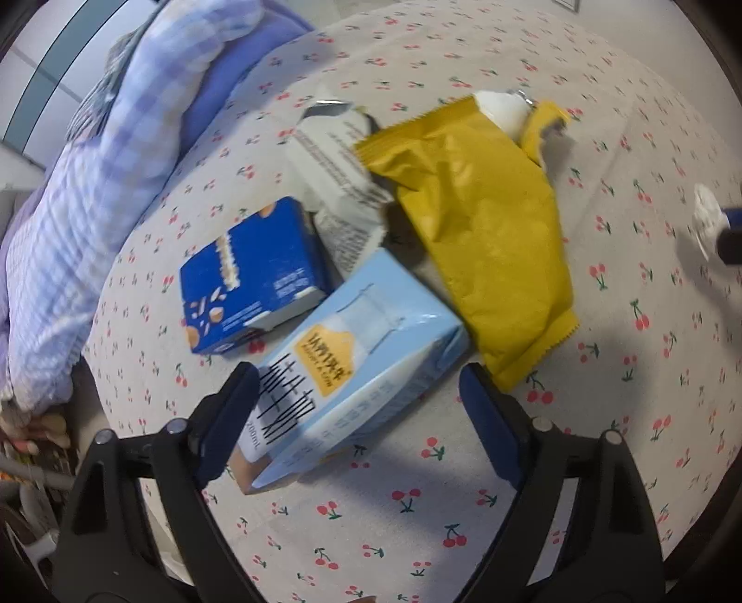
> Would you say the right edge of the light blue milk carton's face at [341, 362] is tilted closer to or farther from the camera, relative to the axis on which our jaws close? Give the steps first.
Normal (right, down, forward): x=-0.27, y=-0.27, z=-0.92
Line between the fingertips: x=1.00, y=0.01, z=0.05
Result: closer to the camera
